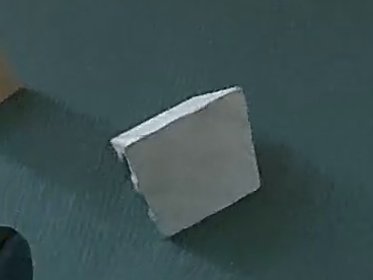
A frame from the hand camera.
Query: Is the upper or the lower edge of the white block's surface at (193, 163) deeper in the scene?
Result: lower
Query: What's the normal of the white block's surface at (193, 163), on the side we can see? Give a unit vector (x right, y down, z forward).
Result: x=0.37, y=0.65, z=-0.67
